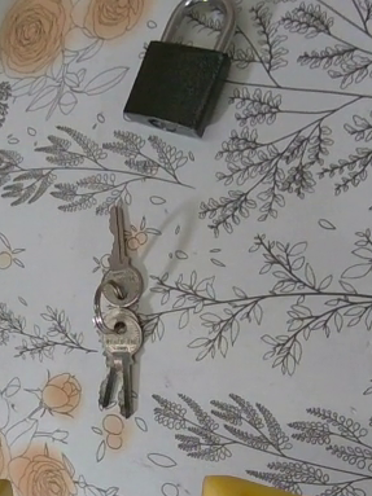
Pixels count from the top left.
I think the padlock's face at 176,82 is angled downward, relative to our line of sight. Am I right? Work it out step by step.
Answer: Normal (right, down, forward): (-0.34, -0.16, -0.93)
Result: No.
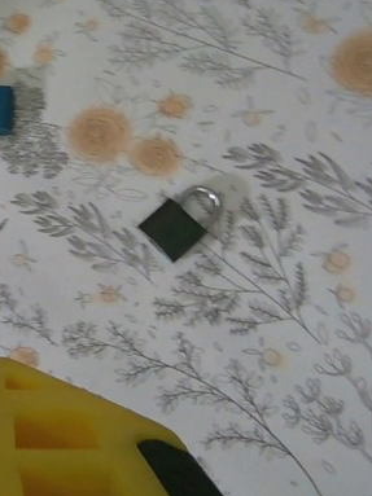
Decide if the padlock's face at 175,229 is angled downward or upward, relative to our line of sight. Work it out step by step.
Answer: Normal (right, down, forward): (0.06, -0.18, -0.98)
Result: Up.
